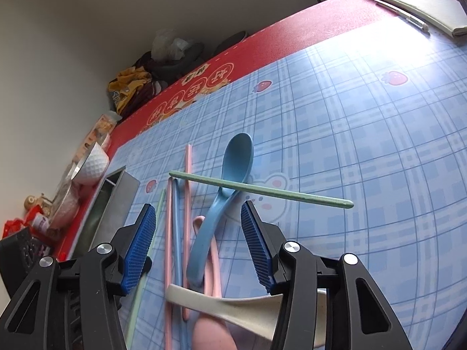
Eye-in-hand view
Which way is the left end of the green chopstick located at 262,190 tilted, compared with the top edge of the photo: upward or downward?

upward

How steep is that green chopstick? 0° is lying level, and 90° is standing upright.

2 degrees

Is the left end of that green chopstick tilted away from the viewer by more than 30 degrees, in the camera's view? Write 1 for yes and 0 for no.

1

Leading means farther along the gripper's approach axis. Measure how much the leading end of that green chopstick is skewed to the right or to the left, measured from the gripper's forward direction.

to the left by 39 degrees

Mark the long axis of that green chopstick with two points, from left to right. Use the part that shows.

169,172 and 353,205

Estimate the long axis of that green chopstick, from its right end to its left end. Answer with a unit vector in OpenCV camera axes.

(-0.75, -0.11, 0.66)

